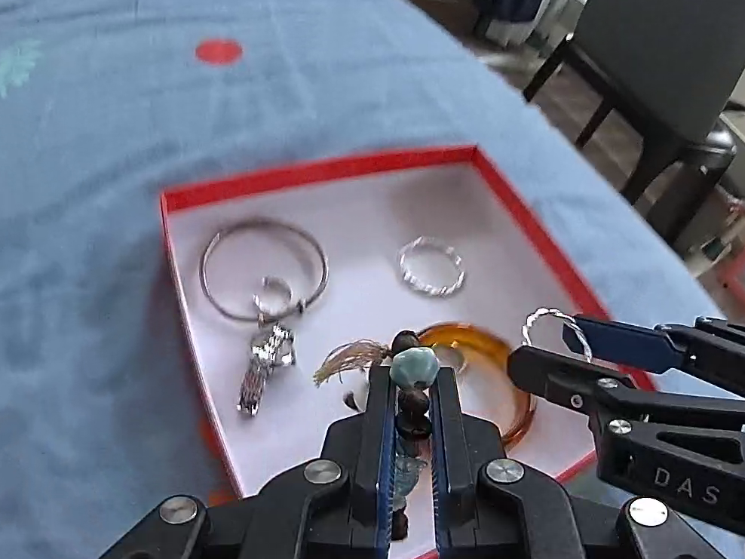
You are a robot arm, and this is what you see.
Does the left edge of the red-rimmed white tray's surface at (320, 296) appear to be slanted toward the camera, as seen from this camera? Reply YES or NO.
YES
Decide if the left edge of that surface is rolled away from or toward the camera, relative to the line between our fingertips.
Toward the camera
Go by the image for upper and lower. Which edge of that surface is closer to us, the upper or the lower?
The lower edge
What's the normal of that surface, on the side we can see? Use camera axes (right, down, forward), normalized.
[0.22, -0.57, -0.79]
